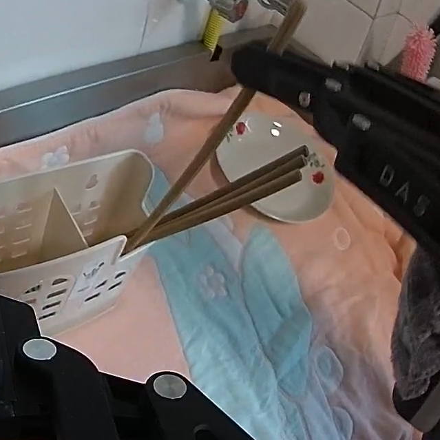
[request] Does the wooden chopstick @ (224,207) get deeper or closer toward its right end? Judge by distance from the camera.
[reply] closer
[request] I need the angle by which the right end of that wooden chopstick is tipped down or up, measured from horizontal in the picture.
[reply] 23 degrees up
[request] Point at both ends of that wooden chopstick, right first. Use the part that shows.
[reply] (302,173) and (144,238)
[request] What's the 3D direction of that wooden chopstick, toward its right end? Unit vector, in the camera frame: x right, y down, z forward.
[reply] [0.85, -0.29, -0.45]
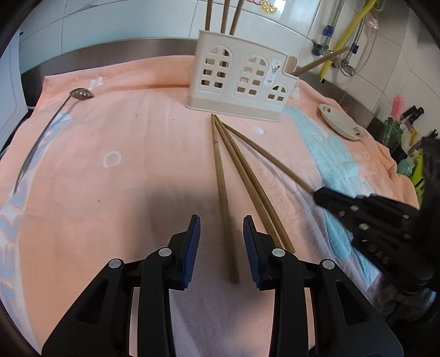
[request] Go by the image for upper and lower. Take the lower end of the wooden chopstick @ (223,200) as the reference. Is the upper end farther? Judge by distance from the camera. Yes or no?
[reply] yes
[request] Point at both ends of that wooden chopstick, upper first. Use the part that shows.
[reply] (211,116) and (235,283)
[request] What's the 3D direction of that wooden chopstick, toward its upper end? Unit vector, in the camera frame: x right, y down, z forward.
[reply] [-0.11, -0.78, 0.61]
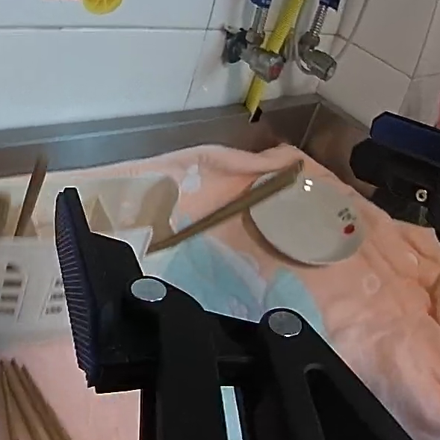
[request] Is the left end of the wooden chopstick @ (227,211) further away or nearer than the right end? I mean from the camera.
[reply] further away
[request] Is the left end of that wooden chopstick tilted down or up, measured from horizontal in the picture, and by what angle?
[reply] 29 degrees down
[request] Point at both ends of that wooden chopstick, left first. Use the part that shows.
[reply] (146,252) and (305,166)
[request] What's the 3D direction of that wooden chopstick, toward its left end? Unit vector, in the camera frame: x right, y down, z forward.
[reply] [-0.79, 0.39, 0.47]
